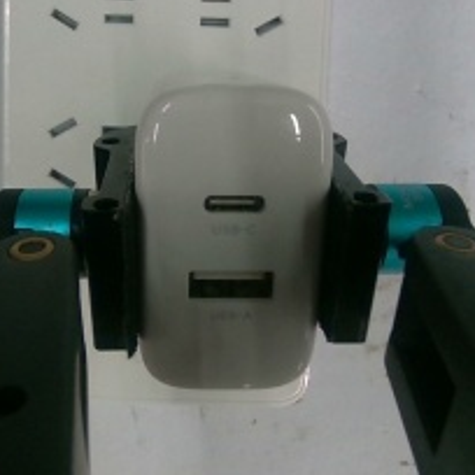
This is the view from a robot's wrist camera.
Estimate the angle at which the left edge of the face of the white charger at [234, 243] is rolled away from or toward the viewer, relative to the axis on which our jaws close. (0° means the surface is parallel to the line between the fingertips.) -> 2 degrees away
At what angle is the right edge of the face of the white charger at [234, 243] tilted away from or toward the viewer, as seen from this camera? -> 5 degrees away
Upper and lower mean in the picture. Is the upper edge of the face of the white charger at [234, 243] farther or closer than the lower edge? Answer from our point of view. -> closer
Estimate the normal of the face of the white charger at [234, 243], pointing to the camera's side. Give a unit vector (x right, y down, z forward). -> x=0.09, y=0.28, z=-0.96
